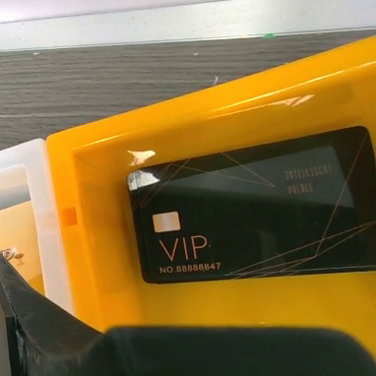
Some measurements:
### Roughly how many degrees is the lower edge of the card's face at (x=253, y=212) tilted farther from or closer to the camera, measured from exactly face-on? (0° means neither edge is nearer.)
3 degrees closer to the camera

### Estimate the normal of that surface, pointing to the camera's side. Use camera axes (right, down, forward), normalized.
[-0.05, -0.11, -0.99]

